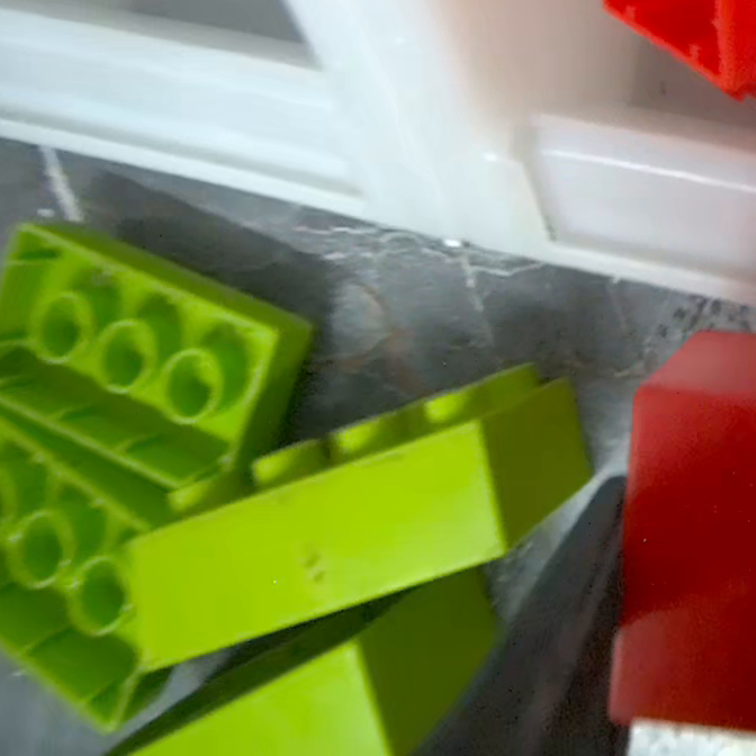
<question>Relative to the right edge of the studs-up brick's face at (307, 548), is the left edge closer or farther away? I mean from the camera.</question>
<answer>farther away</answer>
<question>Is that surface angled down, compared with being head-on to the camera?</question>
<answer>yes</answer>
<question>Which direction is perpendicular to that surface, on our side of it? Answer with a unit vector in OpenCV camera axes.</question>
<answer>[-0.60, 0.16, -0.78]</answer>
